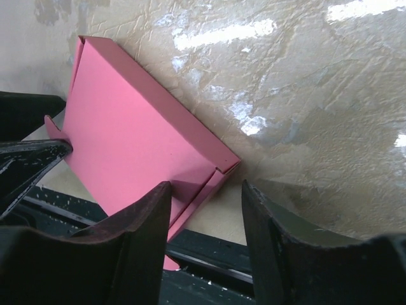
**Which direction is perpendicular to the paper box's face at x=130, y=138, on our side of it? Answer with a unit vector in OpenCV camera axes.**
[-0.51, 0.22, -0.84]

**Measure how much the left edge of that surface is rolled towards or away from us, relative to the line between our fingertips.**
away by 29 degrees

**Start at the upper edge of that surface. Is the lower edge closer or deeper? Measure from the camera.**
deeper

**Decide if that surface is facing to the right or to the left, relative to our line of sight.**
left

